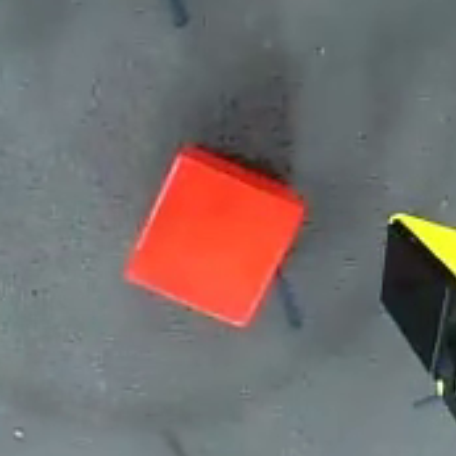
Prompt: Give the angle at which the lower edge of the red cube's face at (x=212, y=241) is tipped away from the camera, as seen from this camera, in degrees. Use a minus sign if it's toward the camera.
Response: 15

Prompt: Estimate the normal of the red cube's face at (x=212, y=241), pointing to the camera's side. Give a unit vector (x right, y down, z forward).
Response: [-0.04, 0.24, -0.97]

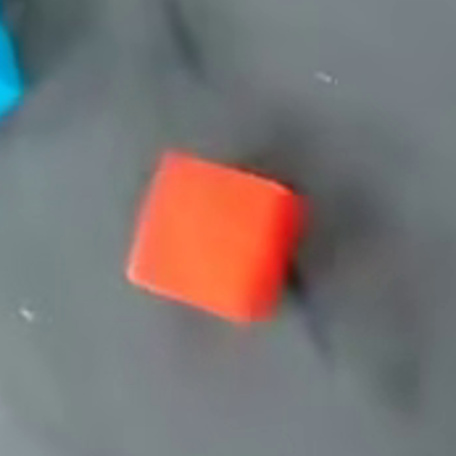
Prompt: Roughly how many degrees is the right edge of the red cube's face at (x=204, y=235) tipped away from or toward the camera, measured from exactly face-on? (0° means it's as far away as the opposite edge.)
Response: Toward by 18 degrees.

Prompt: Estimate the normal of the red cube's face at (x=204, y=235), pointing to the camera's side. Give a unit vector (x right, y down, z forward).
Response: [-0.26, -0.11, -0.96]

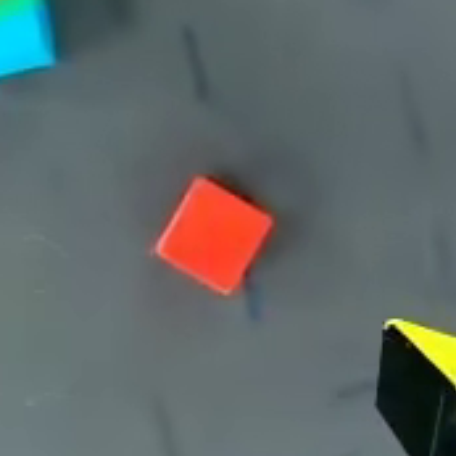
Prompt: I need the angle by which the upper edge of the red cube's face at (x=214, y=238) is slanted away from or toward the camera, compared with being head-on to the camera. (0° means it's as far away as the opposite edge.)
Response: Toward by 5 degrees.

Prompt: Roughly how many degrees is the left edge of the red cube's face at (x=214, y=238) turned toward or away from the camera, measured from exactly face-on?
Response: Toward by 3 degrees.

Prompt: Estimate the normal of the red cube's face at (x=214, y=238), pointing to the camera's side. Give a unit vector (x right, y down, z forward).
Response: [0.07, 0.07, -1.00]

